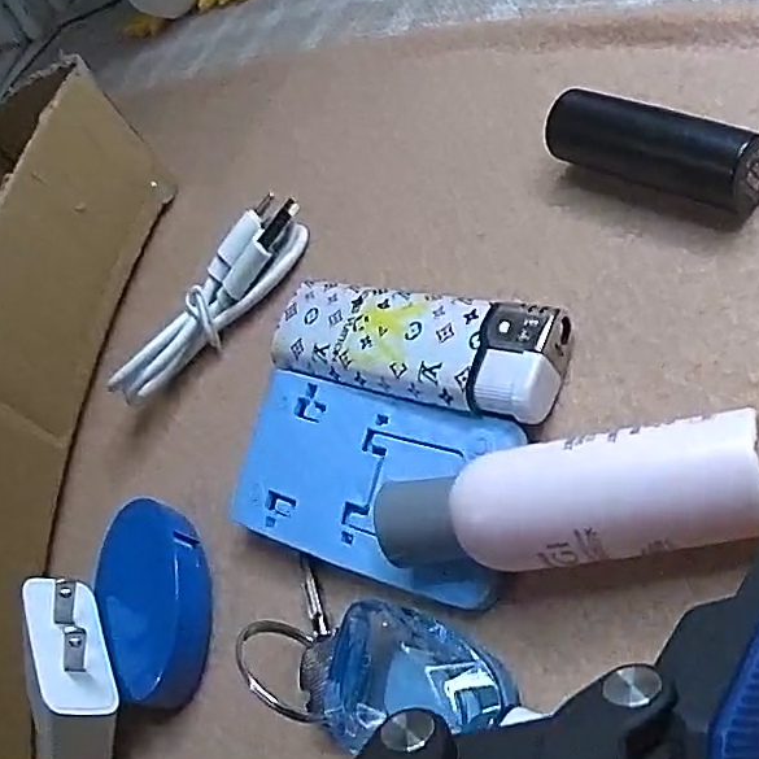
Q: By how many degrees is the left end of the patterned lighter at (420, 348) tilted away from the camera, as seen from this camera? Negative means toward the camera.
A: 43
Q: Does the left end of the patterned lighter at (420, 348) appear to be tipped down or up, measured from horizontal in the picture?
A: Up.
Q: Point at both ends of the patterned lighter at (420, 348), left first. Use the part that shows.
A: (275, 323) and (568, 370)
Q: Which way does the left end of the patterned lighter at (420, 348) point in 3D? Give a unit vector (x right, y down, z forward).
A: [-0.71, -0.12, 0.69]
